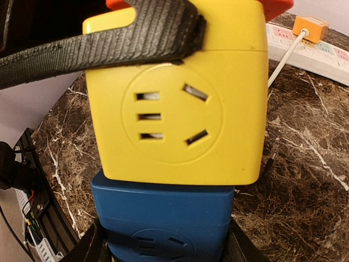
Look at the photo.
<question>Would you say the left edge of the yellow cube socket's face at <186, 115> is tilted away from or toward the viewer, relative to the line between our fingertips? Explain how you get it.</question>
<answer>Normal (right, down, forward): (-0.15, 0.35, -0.93)
Line between the fingertips: (1.00, -0.01, 0.02)
Result: away</answer>
